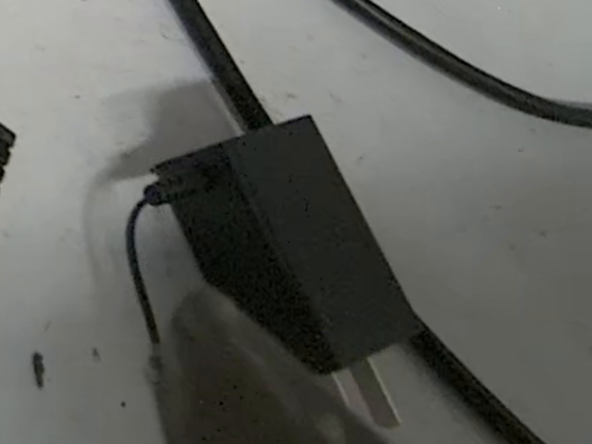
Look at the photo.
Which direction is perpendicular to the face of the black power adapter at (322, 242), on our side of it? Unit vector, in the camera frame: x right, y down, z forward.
[0.72, -0.25, -0.65]
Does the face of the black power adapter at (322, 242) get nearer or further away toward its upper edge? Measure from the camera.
further away
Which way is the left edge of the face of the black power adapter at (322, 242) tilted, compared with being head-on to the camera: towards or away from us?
towards
